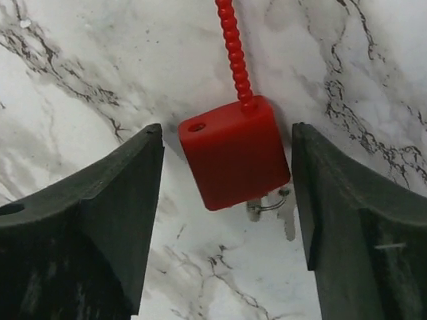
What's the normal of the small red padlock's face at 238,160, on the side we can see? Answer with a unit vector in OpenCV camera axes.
x=0.06, y=0.46, z=-0.89
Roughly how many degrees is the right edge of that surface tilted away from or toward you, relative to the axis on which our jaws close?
Away by 8 degrees.
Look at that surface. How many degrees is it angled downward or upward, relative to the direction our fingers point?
Up by 33 degrees.
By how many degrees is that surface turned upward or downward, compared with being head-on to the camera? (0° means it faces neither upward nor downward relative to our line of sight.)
Down by 28 degrees.
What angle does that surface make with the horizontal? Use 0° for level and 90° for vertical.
15 degrees.
